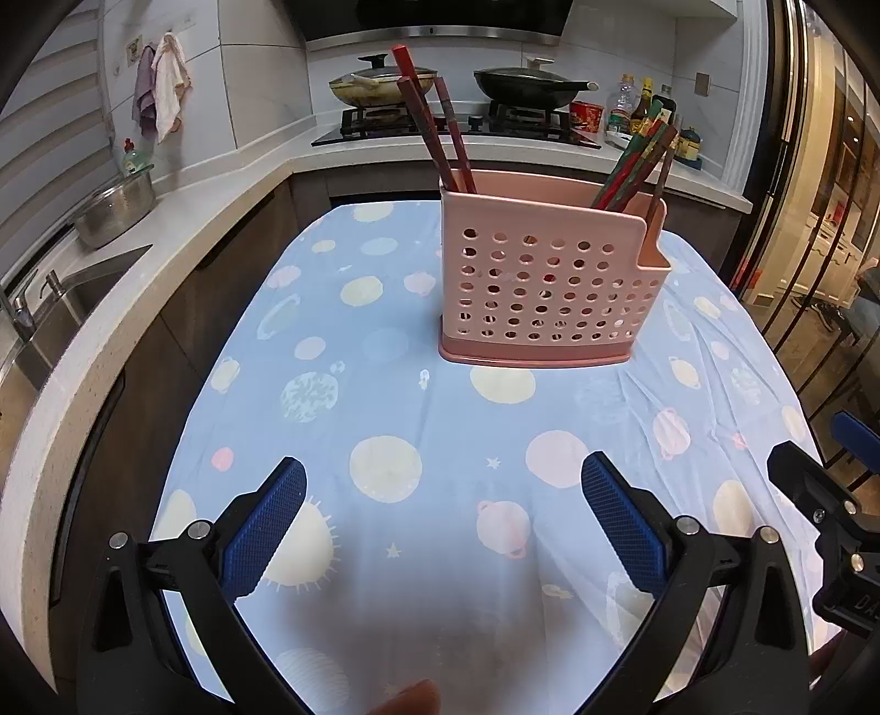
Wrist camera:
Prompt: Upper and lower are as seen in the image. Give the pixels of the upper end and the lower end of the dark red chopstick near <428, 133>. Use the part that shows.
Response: <402, 76> and <453, 192>

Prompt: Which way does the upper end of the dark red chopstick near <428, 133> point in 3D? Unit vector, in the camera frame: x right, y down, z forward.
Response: [-0.32, -0.39, -0.86]

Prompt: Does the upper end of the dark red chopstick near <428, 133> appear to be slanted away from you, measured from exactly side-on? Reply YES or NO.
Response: NO

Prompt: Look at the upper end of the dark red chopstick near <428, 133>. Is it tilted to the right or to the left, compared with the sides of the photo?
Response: Left.

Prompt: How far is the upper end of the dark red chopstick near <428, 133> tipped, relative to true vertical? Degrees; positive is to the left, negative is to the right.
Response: 20

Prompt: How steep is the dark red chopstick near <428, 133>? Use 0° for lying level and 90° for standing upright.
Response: 65°.

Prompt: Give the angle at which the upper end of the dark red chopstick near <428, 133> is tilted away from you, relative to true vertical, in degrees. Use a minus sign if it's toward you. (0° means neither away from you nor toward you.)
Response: -17

